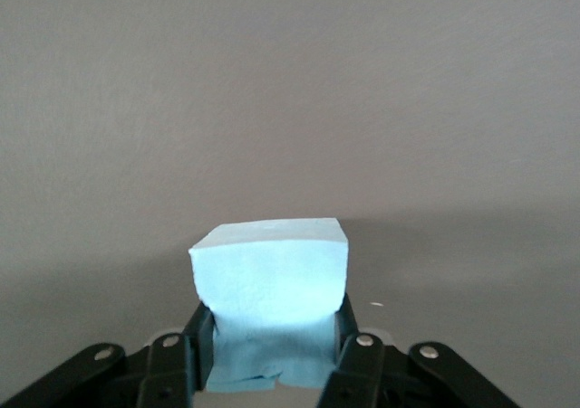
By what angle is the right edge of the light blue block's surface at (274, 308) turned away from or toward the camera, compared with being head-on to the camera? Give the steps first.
Normal (right, down, forward): x=-0.05, y=0.12, z=-0.99
Result: Toward the camera by 5 deg
